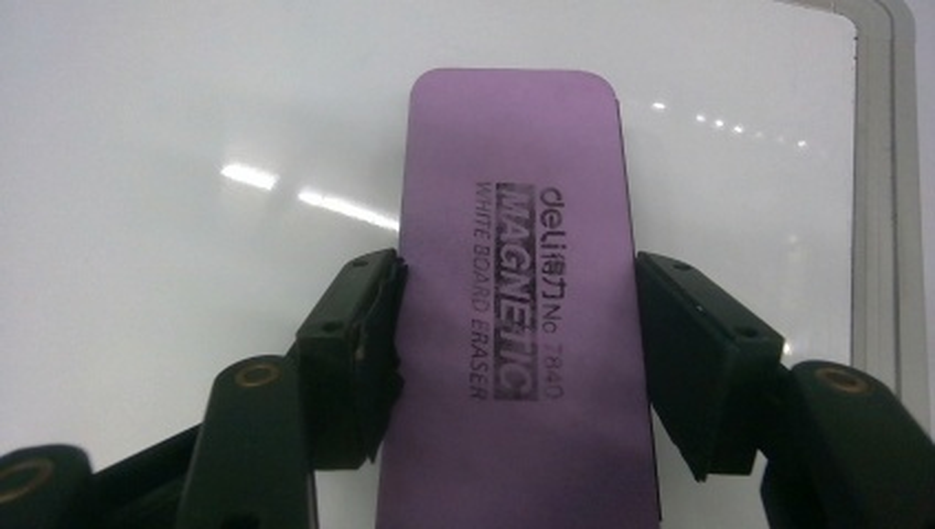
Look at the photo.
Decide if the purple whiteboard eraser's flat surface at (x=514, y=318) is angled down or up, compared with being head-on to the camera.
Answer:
up
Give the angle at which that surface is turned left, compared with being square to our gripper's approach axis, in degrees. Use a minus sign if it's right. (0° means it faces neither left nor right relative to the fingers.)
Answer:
3
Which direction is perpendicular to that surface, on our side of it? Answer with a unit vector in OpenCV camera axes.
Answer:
x=-0.03, y=-0.32, z=-0.95
